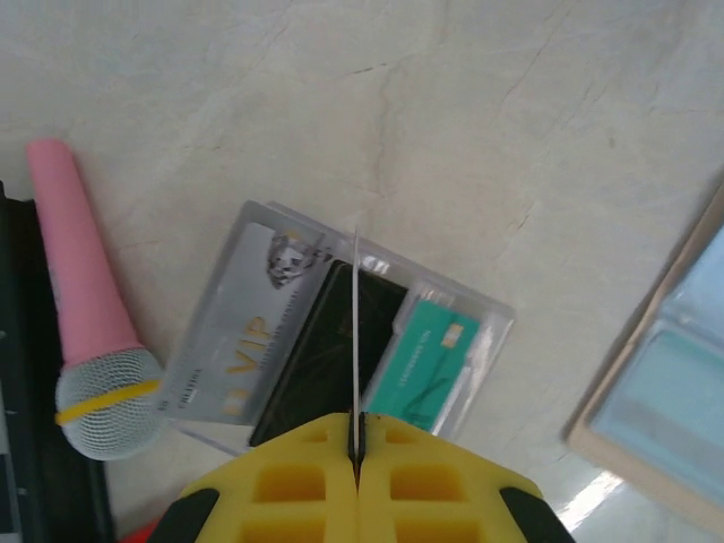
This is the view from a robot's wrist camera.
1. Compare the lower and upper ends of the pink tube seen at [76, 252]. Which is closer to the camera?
Lower.
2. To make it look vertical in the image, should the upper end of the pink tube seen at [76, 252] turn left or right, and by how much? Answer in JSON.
{"turn": "right", "degrees": 14}
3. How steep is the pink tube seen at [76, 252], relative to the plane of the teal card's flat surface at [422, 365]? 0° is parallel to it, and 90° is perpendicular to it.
38 degrees.
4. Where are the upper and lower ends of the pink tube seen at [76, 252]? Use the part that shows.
[48, 139] and [101, 358]
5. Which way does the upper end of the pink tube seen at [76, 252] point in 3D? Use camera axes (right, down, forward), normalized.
[-0.37, -0.90, 0.23]
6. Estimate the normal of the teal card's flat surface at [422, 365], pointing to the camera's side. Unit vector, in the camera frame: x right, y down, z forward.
[0.48, 0.27, -0.83]
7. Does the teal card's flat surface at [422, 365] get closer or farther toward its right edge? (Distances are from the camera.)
Farther.
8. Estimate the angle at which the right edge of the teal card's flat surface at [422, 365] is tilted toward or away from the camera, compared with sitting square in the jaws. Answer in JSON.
{"direction": "away", "degrees": 28}
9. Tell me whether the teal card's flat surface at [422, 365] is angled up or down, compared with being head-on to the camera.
Down.
